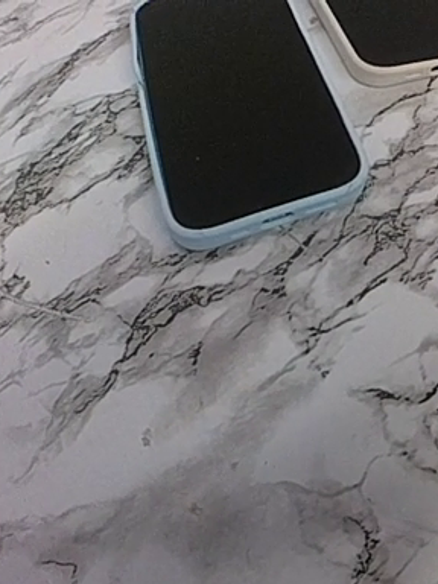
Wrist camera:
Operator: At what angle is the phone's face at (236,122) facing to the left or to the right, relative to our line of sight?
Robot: 12 degrees to the left
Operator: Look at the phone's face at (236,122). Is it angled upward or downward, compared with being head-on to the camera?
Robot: upward
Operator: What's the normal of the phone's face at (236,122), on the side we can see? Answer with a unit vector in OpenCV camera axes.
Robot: (-0.22, -0.38, -0.90)
